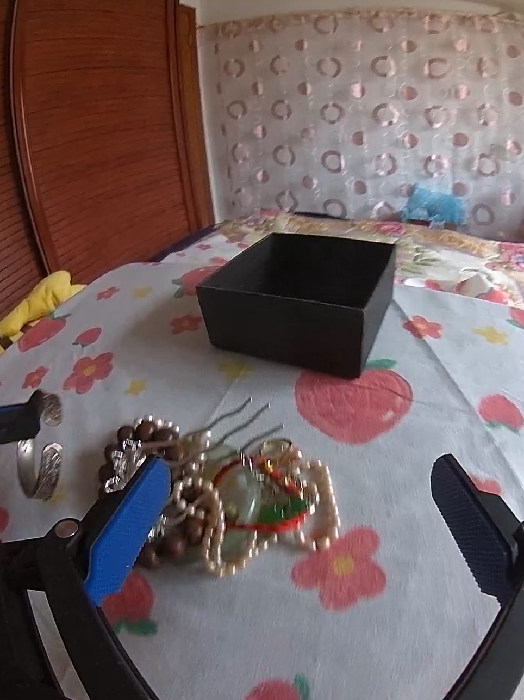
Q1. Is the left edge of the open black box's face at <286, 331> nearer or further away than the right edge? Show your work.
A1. Normal (right, down, forward): (-0.46, 0.59, -0.67)
Result: further away

